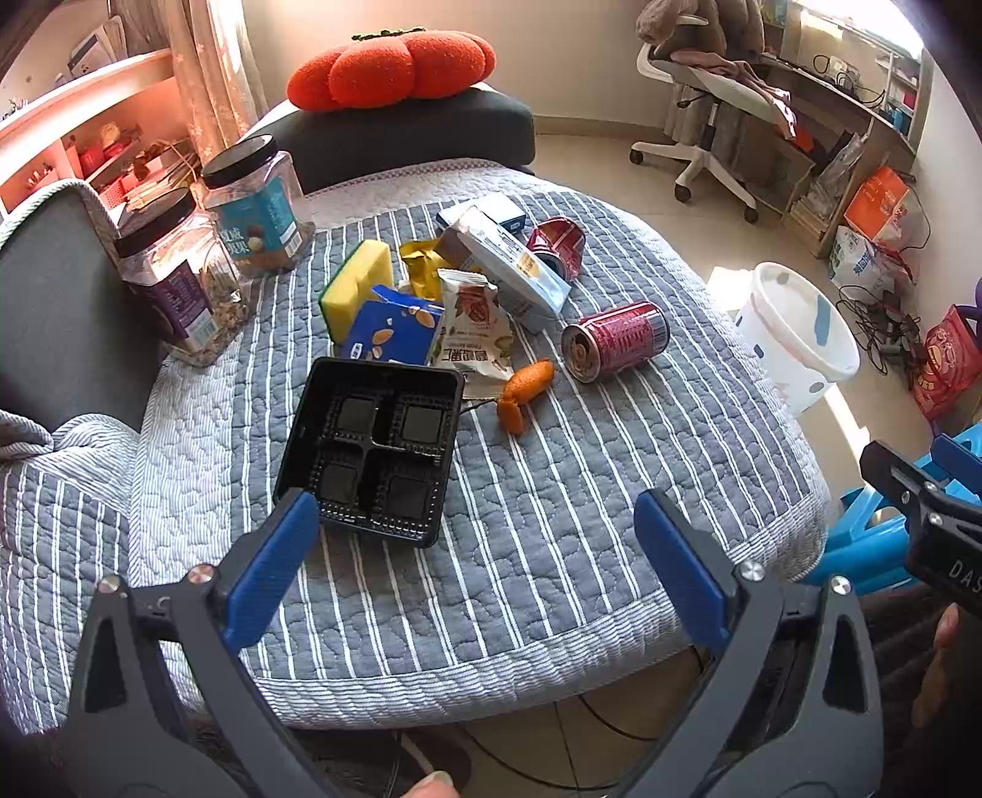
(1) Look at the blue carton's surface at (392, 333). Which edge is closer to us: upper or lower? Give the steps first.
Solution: Normal (right, down, forward): x=-0.11, y=-0.14, z=-0.98
Result: lower
